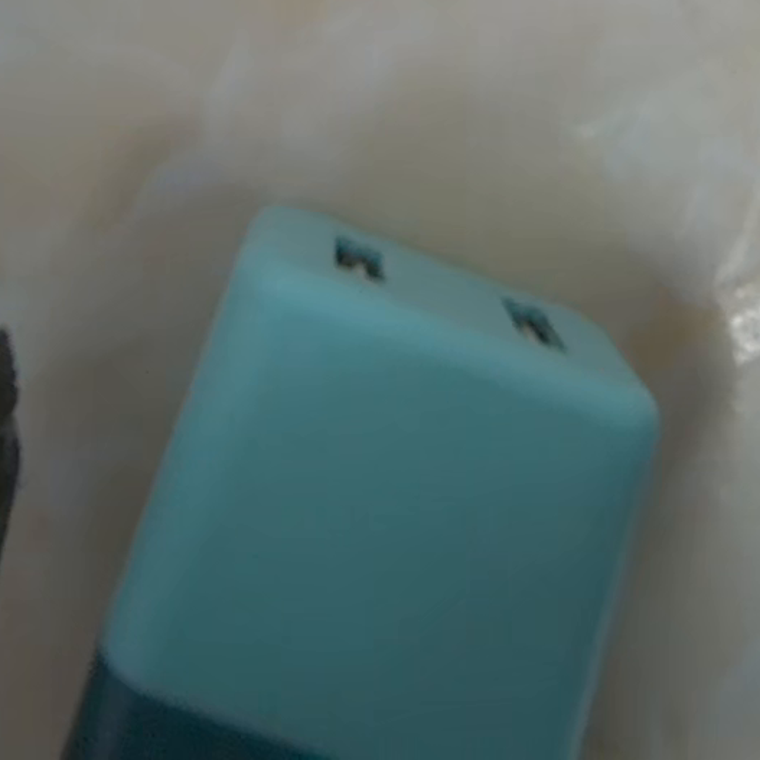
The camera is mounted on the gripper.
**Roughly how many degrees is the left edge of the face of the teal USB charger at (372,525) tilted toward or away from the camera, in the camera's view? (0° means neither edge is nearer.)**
4 deg toward

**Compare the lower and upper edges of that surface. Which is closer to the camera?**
upper

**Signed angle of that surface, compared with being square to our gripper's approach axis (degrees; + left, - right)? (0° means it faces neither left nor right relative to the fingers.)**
-7

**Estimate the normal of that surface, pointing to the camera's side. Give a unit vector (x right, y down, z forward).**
[0.07, 0.29, -0.96]

